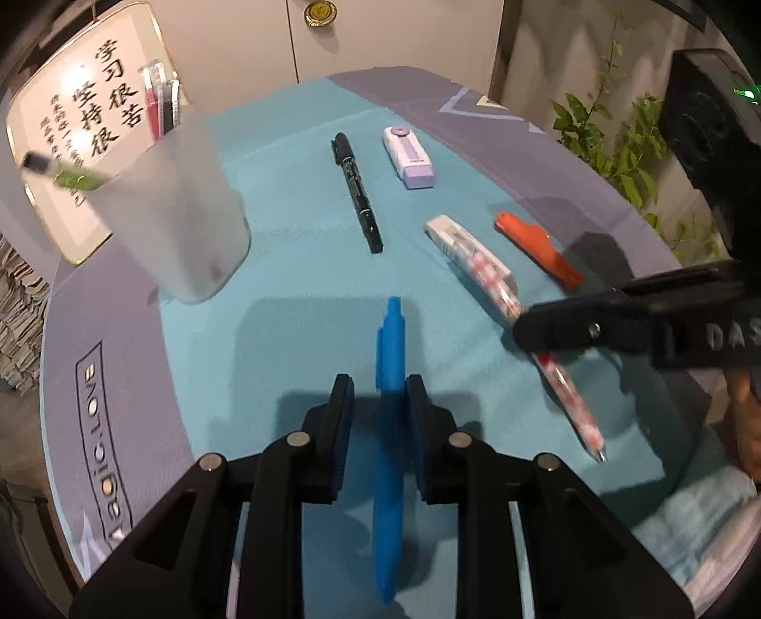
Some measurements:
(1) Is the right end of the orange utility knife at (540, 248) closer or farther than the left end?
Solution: Closer
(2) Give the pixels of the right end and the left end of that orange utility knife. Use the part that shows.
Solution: (578, 286) and (499, 213)
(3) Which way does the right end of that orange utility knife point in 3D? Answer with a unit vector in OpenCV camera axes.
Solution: [0.58, 0.71, -0.41]
